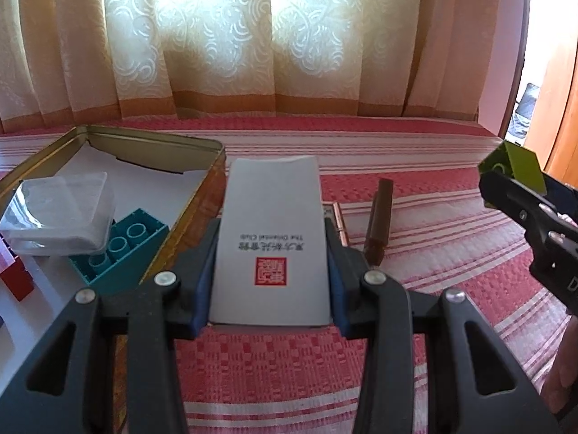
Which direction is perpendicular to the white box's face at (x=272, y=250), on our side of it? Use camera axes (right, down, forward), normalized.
(0.02, -0.49, -0.87)

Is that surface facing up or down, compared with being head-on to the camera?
Up

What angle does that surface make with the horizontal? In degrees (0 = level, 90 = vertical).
19 deg

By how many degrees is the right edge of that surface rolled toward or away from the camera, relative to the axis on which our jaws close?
3 deg toward

